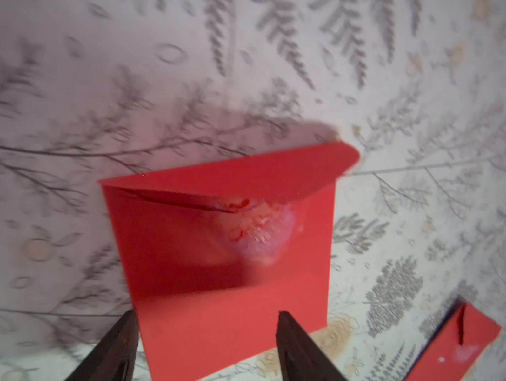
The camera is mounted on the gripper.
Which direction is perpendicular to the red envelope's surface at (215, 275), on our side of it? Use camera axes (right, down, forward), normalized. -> [0.47, 0.23, -0.85]
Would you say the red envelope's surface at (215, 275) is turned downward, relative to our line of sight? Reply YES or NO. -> YES
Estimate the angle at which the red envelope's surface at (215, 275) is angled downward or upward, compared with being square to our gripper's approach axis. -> 11 deg up
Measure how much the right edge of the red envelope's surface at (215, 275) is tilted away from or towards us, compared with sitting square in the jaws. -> 17 deg away
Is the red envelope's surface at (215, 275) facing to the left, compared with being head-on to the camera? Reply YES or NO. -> NO
